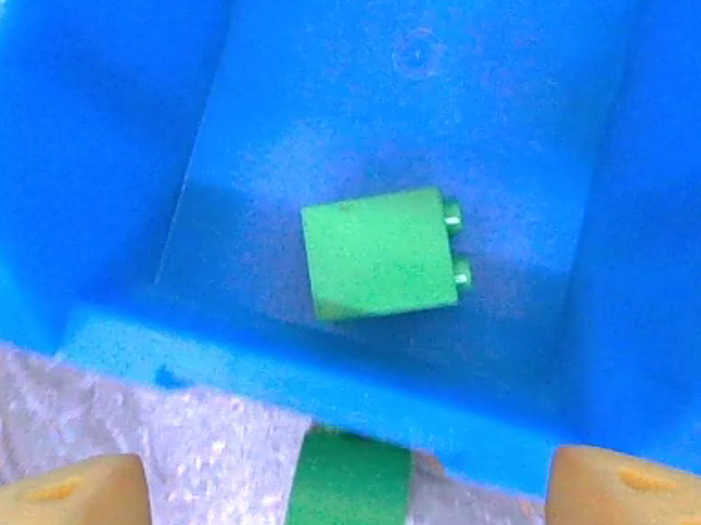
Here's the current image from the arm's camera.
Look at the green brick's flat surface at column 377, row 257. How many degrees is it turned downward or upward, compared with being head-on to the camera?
4° up
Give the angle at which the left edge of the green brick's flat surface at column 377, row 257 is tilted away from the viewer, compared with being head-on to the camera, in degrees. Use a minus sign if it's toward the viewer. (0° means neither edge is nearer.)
1
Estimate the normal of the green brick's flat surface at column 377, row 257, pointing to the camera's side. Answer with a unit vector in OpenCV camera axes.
x=-0.06, y=-0.06, z=-1.00
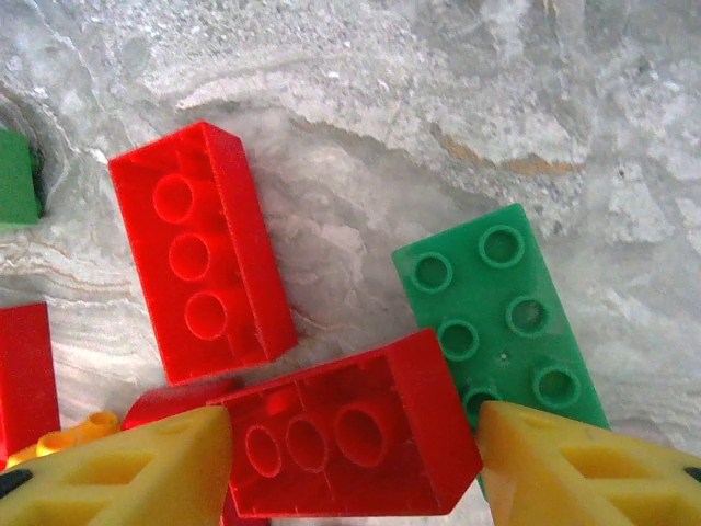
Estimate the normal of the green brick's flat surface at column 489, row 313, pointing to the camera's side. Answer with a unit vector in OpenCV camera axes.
x=-0.21, y=0.00, z=-0.98
